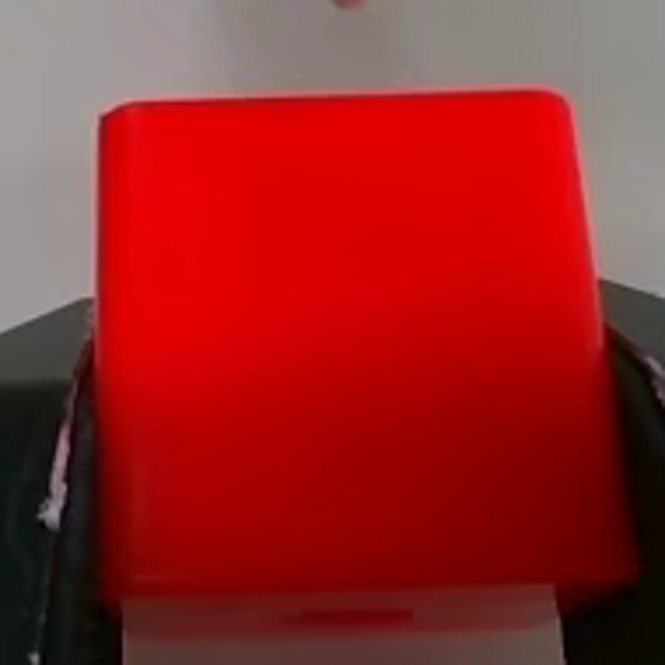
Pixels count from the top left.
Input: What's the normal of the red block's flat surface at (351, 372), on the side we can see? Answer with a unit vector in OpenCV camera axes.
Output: x=0.05, y=-0.28, z=-0.96
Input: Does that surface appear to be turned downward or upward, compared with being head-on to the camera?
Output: upward
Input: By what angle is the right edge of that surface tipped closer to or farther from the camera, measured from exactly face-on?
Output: farther from the camera by 4°
